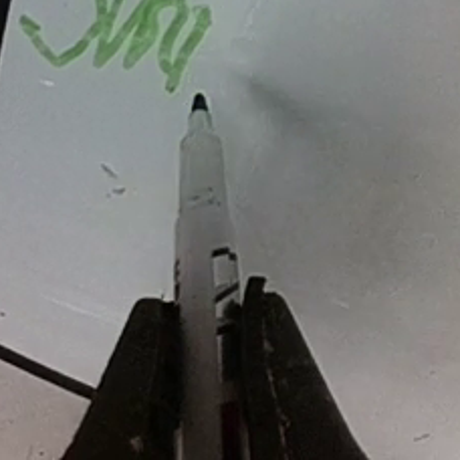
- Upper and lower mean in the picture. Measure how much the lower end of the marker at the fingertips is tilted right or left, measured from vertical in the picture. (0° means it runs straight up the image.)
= 1 deg right
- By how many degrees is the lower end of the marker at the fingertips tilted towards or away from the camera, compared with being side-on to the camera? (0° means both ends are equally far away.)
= 49 deg towards the camera
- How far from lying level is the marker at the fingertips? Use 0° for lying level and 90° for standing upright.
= 26 deg
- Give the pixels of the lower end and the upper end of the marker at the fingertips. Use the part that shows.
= 210,459 and 203,95
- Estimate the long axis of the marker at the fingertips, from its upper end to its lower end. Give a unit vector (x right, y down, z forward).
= (0.04, 0.65, -0.76)
